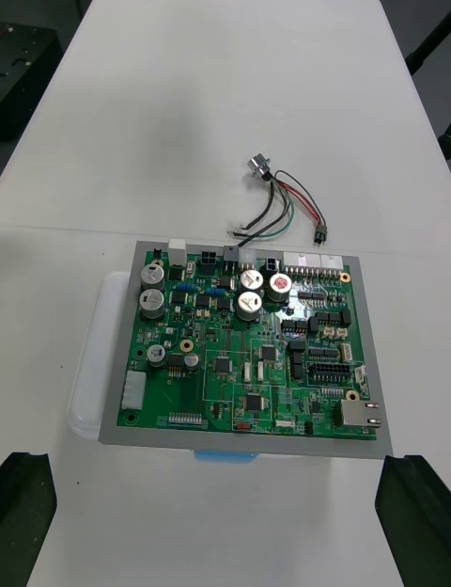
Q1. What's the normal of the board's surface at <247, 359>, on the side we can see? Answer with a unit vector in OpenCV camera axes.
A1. (0.07, -0.48, -0.87)

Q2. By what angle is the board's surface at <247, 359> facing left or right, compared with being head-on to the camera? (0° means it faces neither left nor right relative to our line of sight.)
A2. 7 degrees right

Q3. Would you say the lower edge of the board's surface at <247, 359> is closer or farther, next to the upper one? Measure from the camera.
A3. closer

